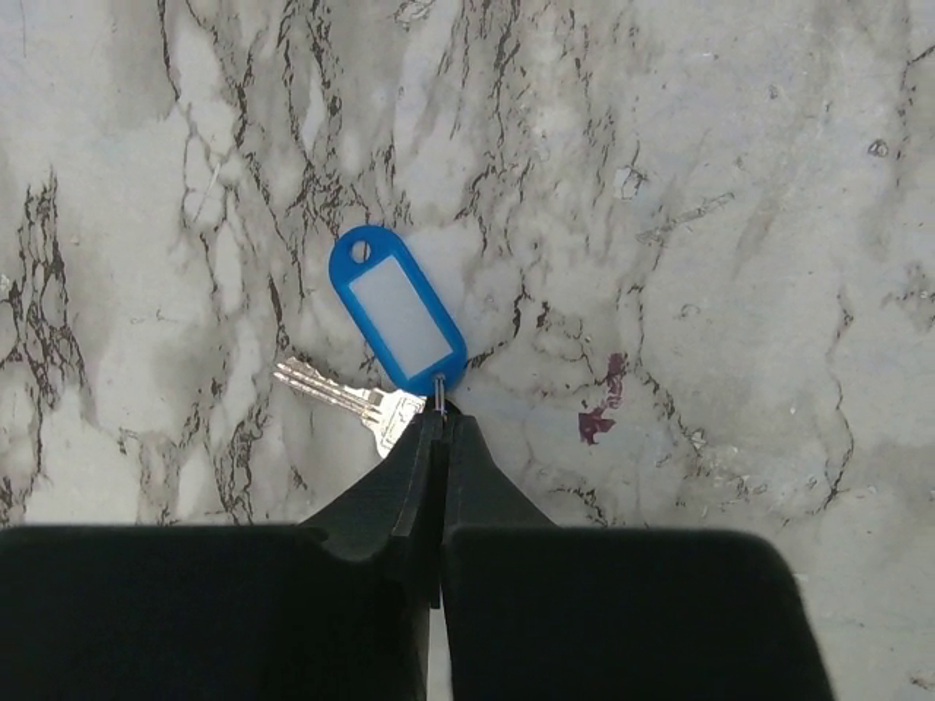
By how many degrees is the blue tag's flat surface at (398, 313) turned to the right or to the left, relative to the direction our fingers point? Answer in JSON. {"direction": "left", "degrees": 11}
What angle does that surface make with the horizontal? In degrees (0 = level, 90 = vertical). 4 degrees
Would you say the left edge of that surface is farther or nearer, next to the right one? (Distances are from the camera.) farther
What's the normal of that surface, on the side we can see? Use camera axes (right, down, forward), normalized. x=-0.14, y=0.08, z=-0.99
